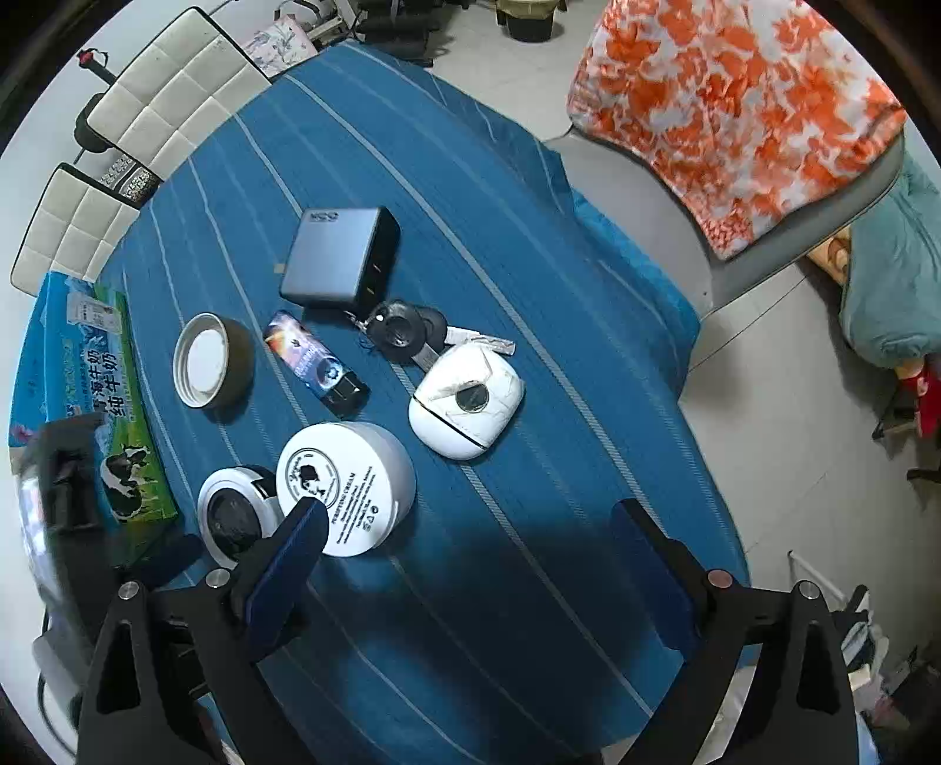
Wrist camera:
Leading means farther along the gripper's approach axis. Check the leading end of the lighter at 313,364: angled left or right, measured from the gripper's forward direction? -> left
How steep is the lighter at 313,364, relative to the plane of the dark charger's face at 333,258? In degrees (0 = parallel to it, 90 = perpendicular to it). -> 2°
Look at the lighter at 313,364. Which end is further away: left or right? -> left
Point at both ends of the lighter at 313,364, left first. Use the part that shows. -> 270,320 and 359,408
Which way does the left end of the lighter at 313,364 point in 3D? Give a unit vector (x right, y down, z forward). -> x=-0.76, y=-0.63, z=0.15
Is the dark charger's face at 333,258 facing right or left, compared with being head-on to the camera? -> left
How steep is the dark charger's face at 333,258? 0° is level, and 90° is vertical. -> 2°
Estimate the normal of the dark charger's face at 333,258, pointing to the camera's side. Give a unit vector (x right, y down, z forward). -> x=-0.11, y=-0.07, z=-0.99
